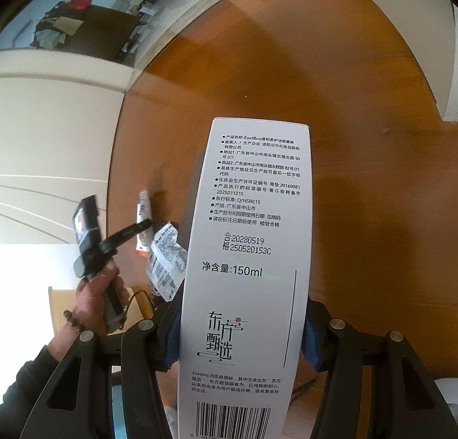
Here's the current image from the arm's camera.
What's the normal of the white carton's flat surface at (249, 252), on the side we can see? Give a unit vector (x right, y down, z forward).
[-0.13, -0.27, -0.95]

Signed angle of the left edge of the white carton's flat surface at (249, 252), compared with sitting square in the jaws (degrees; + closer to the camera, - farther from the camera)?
-4

